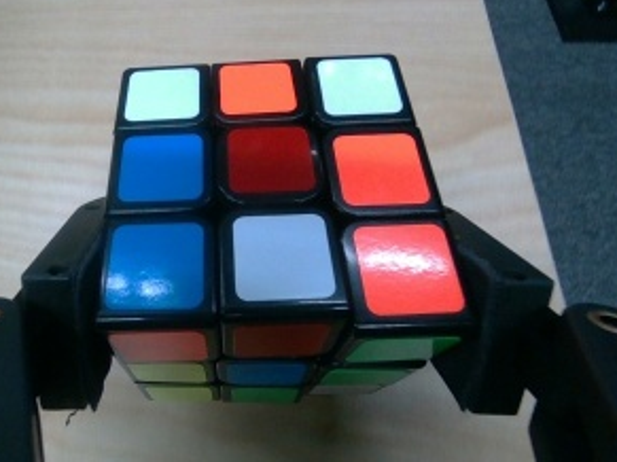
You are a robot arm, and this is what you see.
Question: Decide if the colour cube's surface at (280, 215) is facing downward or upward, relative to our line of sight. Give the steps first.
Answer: Normal (right, down, forward): (0.13, -0.40, -0.90)
Result: upward

